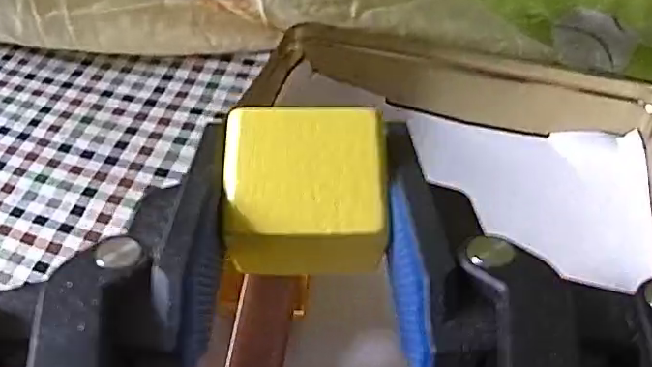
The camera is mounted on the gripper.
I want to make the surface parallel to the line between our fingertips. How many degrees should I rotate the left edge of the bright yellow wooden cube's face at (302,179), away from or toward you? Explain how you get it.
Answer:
Normal (right, down, forward): x=0.00, y=-0.33, z=-0.94
Line between the fingertips: x=1.00, y=0.00, z=0.05
Result: Turn it toward me by 3°.
